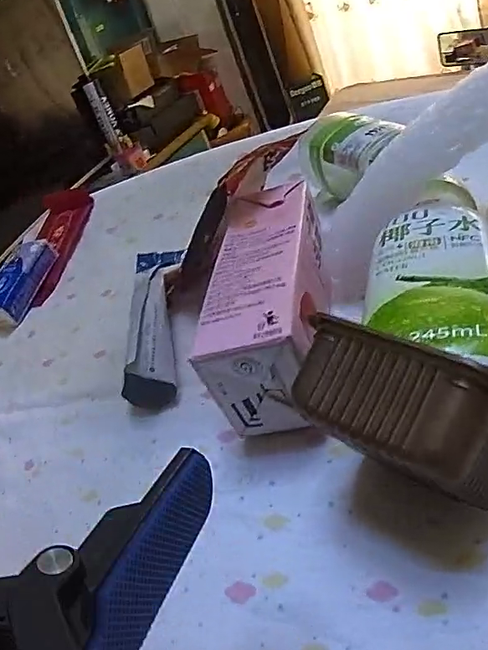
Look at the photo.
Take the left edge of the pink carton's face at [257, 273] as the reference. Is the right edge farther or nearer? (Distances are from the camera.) Nearer
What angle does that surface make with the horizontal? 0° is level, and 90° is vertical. 3°
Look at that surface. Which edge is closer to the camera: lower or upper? Lower
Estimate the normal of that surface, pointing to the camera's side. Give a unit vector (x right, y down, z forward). (-0.37, -0.71, -0.59)
